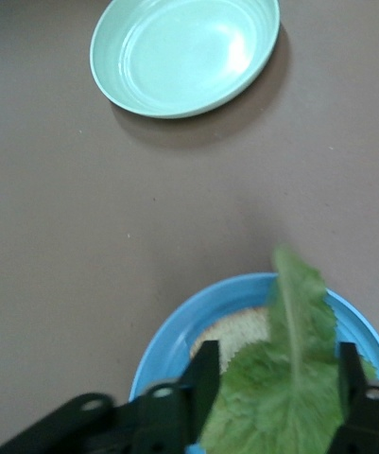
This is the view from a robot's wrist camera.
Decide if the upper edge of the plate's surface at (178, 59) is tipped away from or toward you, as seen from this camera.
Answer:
away from me
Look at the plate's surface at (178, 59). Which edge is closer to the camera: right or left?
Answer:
the right edge
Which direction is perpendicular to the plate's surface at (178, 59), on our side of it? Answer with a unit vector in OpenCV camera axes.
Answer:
[-0.36, -0.24, -0.90]
